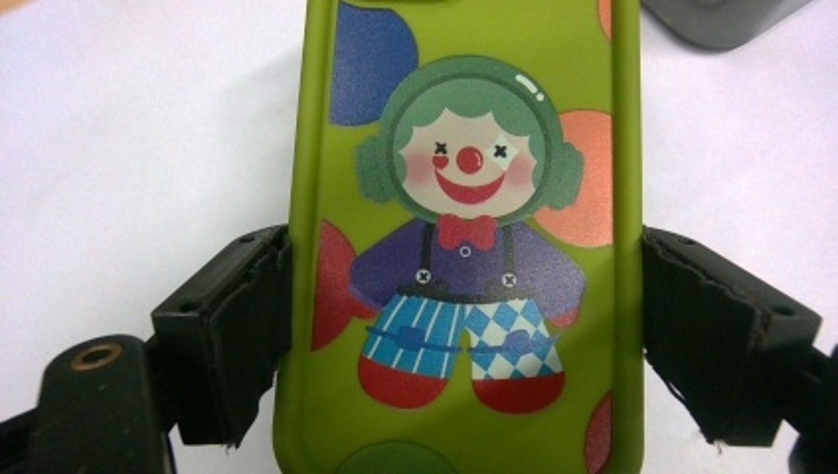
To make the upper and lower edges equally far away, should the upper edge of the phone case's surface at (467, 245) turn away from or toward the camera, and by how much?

turn it 5 degrees toward the camera

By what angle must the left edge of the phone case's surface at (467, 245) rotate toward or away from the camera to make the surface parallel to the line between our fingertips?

0 degrees

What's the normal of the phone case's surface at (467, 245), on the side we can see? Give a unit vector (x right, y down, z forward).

(0.01, -0.10, -0.99)

